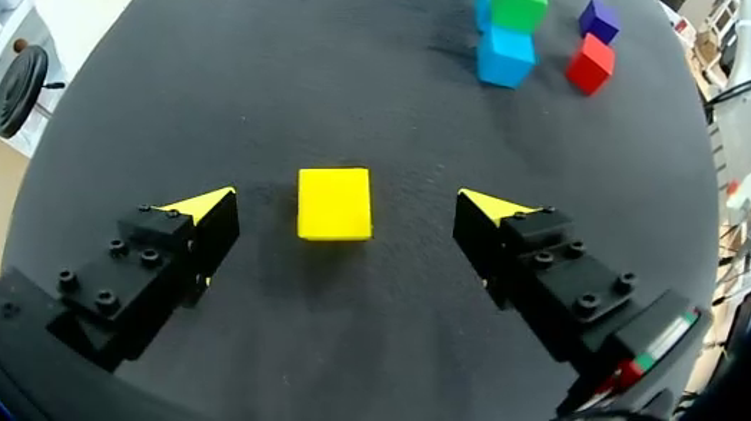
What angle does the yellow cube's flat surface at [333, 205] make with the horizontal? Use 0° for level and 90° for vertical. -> 1 deg.
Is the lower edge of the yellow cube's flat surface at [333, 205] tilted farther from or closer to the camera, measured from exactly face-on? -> Closer.
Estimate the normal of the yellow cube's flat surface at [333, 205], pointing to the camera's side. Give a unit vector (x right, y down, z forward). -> (0.09, -0.14, -0.99)
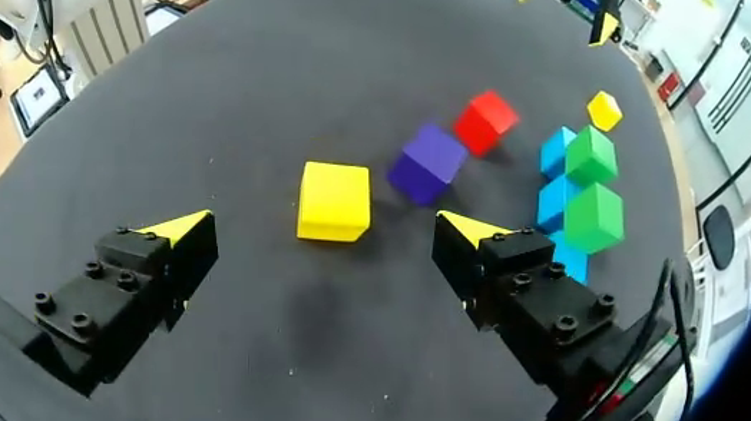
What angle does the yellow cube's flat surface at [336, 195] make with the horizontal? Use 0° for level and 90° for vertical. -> 1 deg.
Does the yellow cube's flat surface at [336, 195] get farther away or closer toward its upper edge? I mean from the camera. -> Farther away.
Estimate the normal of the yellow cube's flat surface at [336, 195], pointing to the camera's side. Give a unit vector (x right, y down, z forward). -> (0.28, -0.33, -0.90)
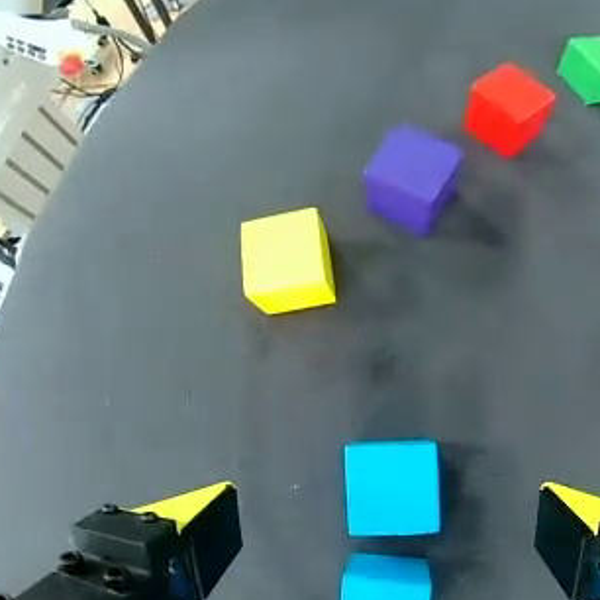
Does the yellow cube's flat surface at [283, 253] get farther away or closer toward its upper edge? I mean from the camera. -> Farther away.
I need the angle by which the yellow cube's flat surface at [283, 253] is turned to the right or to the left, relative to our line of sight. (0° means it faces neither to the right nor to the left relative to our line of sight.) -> 16 deg left.
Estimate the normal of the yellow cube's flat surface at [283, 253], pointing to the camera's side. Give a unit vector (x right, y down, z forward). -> (-0.22, -0.27, -0.94)
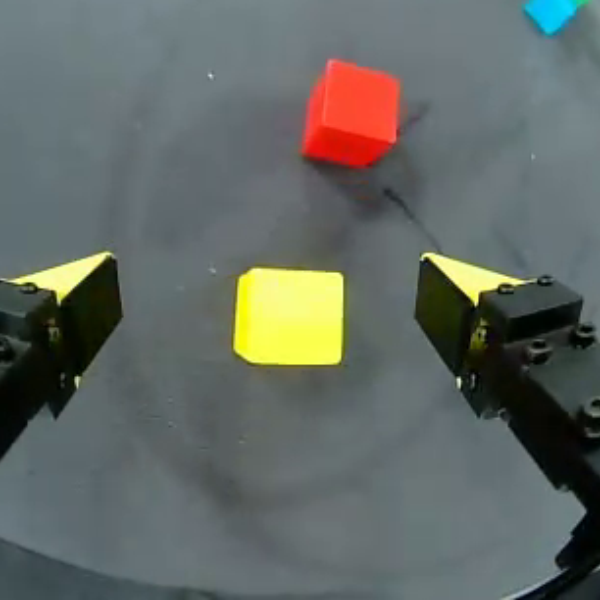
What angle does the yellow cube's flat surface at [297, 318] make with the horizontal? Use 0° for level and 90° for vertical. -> 1 deg.
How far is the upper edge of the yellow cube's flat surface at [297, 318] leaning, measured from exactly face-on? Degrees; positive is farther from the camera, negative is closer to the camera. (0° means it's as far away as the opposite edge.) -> 1
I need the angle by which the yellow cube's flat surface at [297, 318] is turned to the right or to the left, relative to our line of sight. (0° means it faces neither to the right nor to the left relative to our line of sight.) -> 15 deg right.
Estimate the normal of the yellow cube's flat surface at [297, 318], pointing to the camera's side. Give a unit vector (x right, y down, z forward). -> (0.26, -0.06, -0.96)
